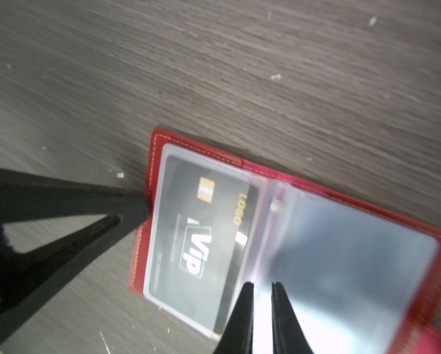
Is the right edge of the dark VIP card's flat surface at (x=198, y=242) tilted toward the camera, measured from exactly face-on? Yes
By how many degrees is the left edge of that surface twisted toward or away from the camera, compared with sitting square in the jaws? Away from the camera by 16°
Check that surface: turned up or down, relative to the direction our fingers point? Up
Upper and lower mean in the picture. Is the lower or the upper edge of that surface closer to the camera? The upper edge
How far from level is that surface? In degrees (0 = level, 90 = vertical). 2°
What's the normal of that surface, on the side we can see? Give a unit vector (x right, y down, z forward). (-0.47, 0.15, -0.87)
